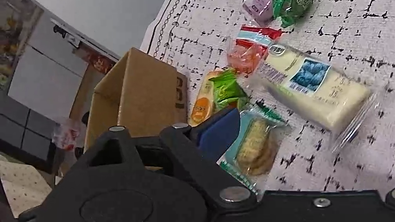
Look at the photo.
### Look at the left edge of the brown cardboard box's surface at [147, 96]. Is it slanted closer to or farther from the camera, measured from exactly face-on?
Closer.

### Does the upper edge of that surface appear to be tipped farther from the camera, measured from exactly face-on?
Yes.

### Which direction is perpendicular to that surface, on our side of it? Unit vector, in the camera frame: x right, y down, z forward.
[0.57, -0.39, -0.72]

